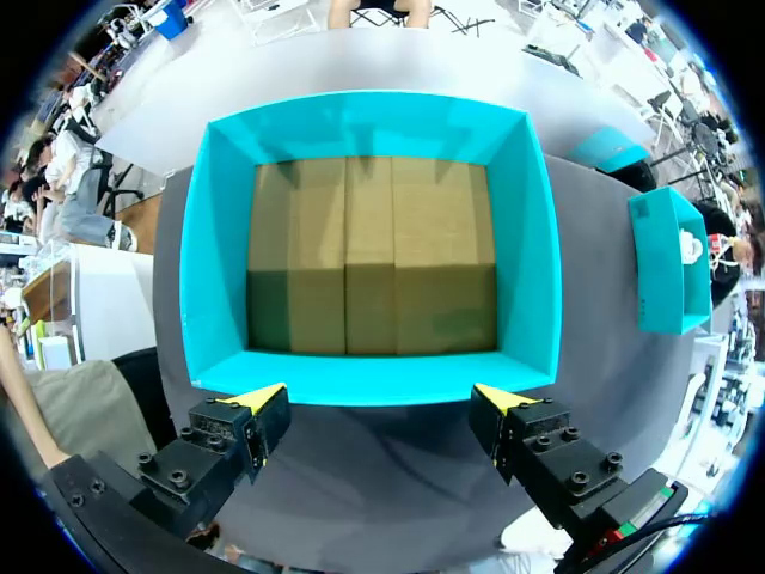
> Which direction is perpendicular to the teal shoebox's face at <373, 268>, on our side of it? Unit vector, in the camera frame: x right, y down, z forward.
[0.02, -0.02, -1.00]
